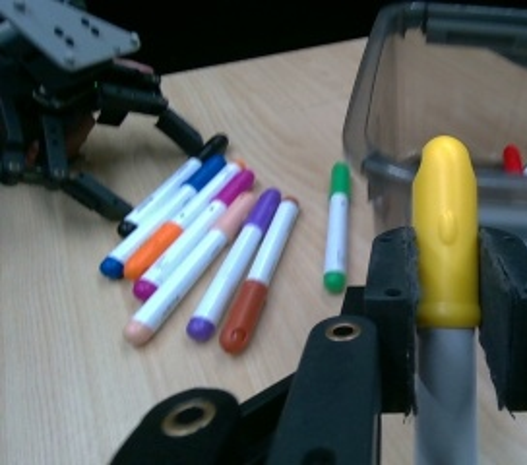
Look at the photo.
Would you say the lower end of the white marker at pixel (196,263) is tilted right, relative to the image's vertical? No
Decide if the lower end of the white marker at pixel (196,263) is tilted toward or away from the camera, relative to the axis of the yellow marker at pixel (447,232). Toward the camera
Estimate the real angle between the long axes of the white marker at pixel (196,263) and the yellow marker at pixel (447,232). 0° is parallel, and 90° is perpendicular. 31 deg
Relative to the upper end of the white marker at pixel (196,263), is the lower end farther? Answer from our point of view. No
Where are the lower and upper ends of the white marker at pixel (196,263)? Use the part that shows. (130,342) and (253,195)
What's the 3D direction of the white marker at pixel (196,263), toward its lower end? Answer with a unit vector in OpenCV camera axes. [-0.47, 0.67, -0.57]
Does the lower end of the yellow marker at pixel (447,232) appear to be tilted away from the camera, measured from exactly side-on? No
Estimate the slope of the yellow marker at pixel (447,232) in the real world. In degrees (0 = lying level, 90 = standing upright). 28 deg
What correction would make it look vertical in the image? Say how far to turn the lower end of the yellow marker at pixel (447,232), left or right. Turn it 1 deg left
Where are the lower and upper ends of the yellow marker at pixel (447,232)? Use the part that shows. (449,328) and (445,136)
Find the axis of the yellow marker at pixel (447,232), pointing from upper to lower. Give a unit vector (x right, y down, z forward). [-0.11, 0.95, -0.30]
